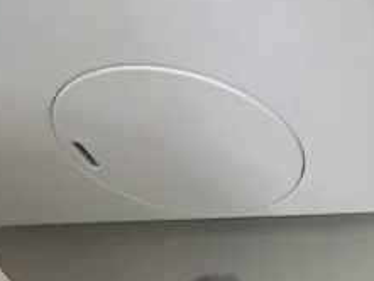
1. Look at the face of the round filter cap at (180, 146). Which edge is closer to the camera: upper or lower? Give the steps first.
Normal (right, down, forward): (-0.22, 0.82, -0.52)
Result: Upper
